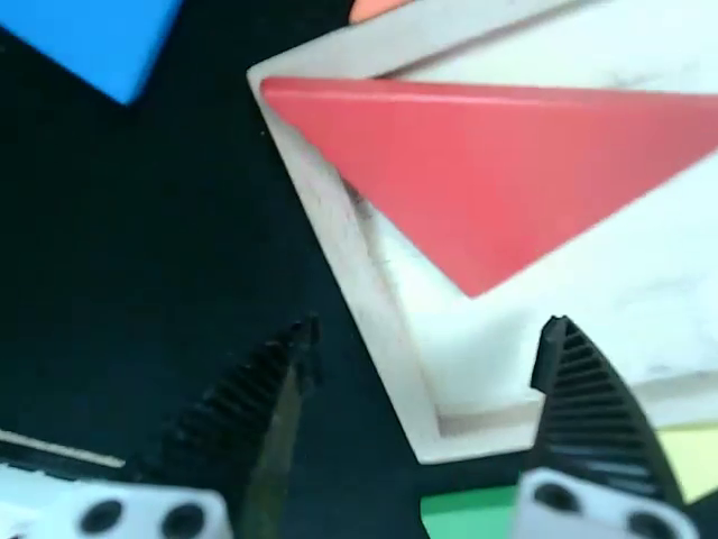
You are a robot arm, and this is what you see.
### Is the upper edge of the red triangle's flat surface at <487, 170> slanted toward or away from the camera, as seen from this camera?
toward

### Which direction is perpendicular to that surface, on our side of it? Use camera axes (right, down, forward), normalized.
x=-0.03, y=0.58, z=-0.82

